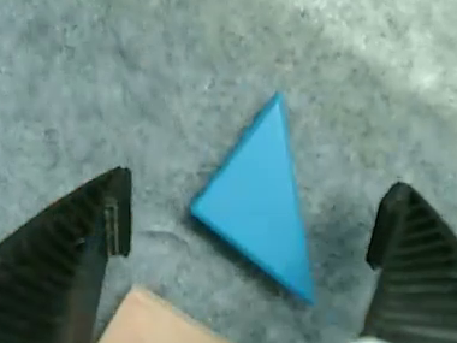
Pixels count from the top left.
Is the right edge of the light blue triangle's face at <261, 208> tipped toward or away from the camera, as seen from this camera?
Away from the camera

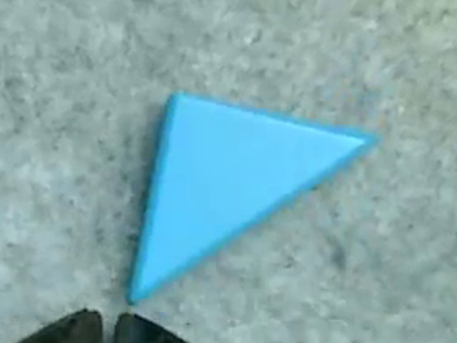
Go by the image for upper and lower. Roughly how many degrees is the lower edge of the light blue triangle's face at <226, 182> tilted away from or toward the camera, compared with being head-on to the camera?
1 degree toward the camera

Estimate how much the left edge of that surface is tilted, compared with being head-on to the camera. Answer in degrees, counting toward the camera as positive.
8

